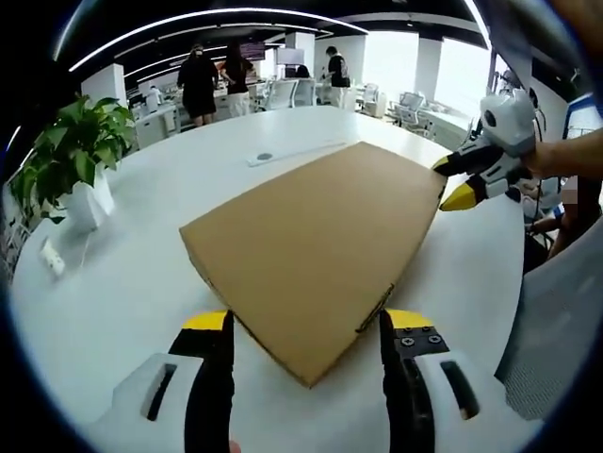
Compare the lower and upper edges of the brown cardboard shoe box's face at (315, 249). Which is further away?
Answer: upper
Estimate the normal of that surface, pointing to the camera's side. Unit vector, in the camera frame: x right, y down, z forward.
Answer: [0.02, -0.71, -0.71]
